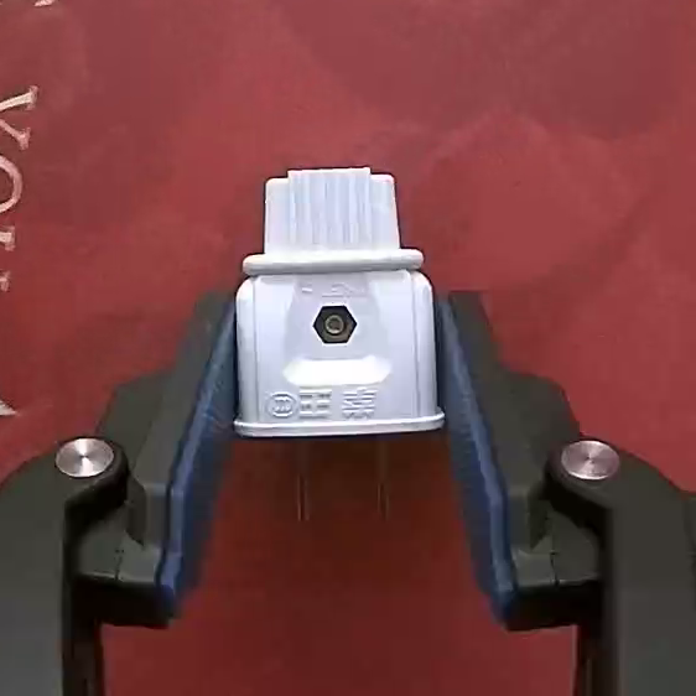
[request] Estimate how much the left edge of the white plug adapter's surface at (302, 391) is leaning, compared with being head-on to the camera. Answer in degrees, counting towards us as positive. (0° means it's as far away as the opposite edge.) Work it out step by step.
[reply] Normal (right, down, forward): (-0.04, -0.12, -0.99)
Result: -5
